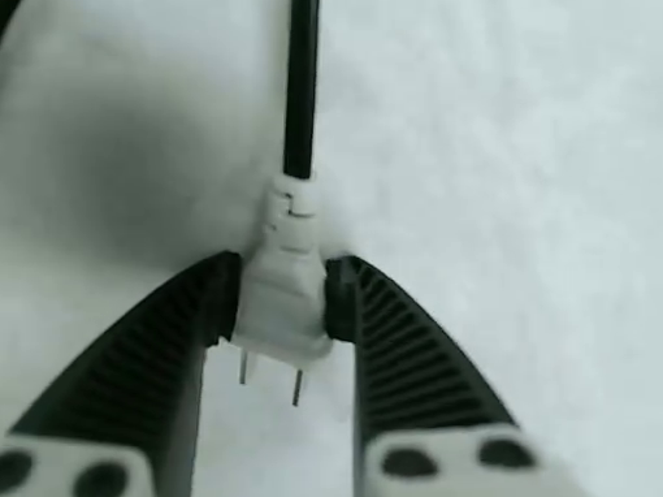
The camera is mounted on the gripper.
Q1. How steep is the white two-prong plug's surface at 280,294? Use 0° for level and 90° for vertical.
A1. 10 degrees

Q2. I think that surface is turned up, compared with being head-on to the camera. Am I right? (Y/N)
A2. N

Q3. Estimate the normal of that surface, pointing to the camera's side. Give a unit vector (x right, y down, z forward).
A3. x=-0.05, y=0.51, z=-0.86

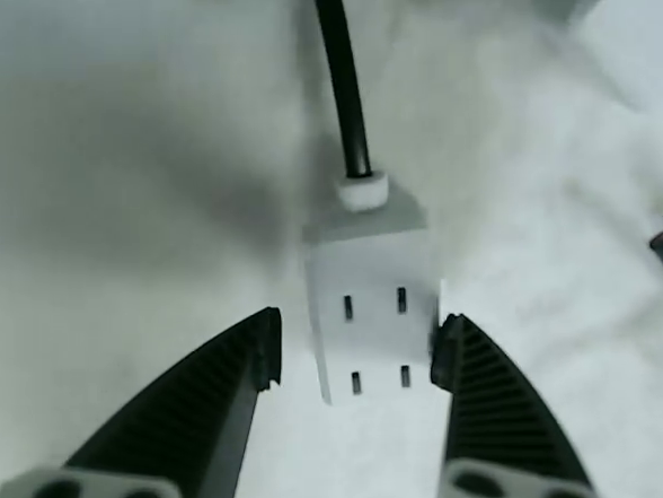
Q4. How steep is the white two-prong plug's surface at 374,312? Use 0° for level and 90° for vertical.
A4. 2 degrees

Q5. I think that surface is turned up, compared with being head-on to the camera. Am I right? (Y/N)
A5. N

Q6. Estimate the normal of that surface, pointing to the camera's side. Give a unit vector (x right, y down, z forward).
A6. x=0.06, y=0.42, z=-0.91

